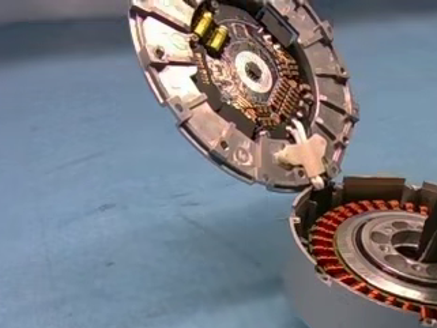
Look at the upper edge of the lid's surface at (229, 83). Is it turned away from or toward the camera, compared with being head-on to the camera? Away from the camera
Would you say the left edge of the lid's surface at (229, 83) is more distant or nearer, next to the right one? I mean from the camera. Nearer
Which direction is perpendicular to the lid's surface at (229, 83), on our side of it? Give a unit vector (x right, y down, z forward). x=0.53, y=-0.23, z=-0.81
